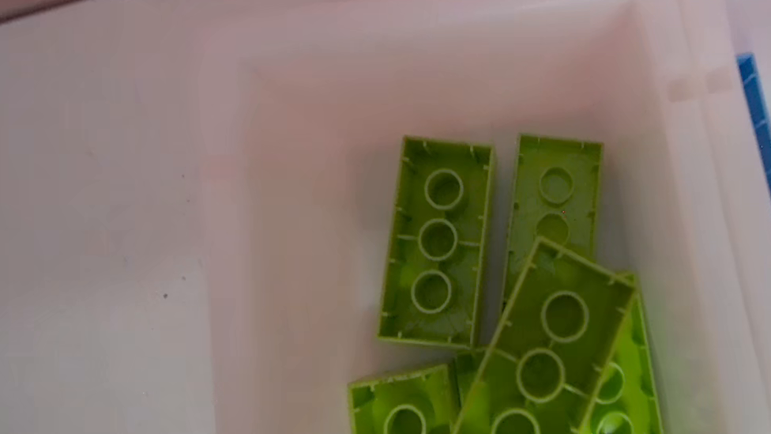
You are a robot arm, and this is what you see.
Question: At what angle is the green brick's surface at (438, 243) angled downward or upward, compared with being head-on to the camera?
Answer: Up by 8 degrees

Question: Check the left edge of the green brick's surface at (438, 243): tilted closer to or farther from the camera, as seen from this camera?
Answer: Farther

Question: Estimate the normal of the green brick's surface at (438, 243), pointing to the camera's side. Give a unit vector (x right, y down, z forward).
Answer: x=-0.24, y=-0.18, z=-0.95

